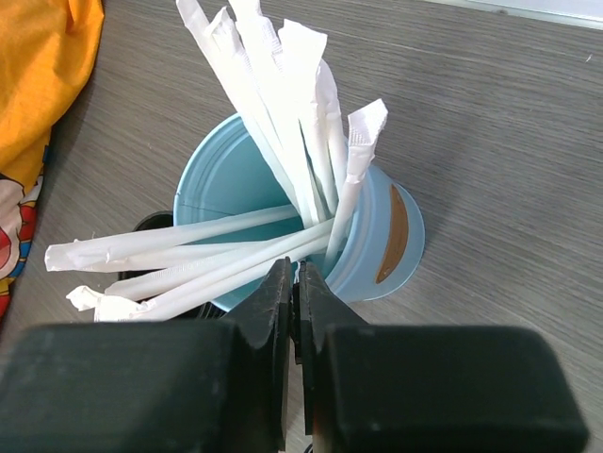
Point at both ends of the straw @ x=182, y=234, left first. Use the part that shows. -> x=45, y=263 and x=296, y=211
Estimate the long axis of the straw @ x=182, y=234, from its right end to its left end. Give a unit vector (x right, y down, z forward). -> x=-0.62, y=0.16, z=-0.77
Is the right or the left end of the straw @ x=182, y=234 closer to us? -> left
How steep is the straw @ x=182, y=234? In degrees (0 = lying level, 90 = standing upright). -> 71°
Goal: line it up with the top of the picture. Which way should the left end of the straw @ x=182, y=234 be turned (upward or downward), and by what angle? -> turn it up by 12°
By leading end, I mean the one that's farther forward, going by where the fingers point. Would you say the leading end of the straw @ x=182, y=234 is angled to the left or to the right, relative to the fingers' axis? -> right
